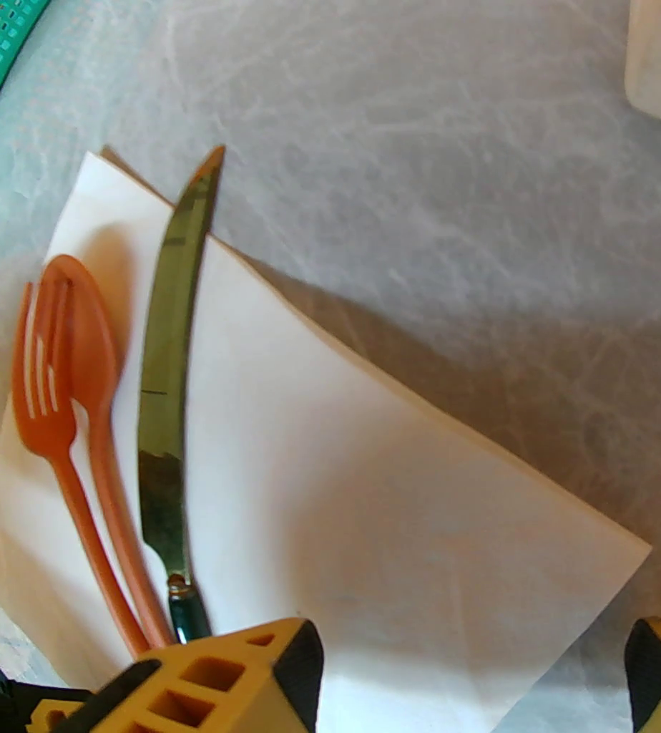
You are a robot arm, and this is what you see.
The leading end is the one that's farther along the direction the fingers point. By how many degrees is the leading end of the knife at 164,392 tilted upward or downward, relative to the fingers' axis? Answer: 66 degrees up
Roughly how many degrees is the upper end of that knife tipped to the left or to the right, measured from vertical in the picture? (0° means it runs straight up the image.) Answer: 3 degrees right
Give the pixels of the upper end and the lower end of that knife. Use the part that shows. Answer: 206,144 and 181,643
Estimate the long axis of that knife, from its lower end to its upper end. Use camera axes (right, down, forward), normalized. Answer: [0.09, -1.00, -0.03]
